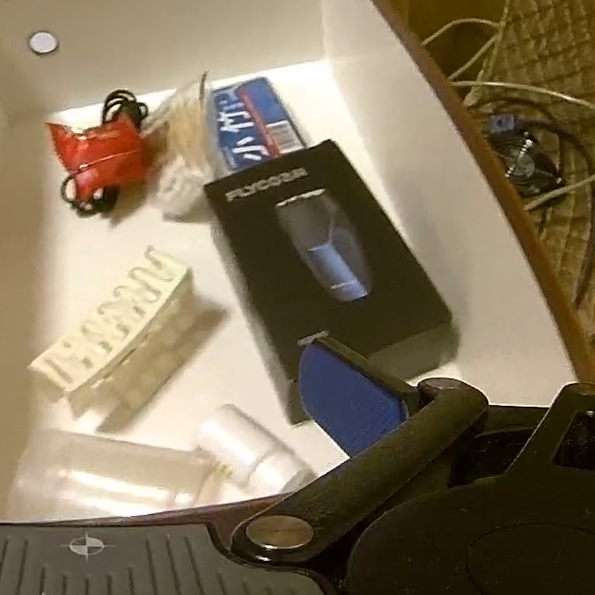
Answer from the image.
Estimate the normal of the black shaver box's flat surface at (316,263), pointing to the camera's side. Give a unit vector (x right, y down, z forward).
x=-0.03, y=-0.56, z=-0.83
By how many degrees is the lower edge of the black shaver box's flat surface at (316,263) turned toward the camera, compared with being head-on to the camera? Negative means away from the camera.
37
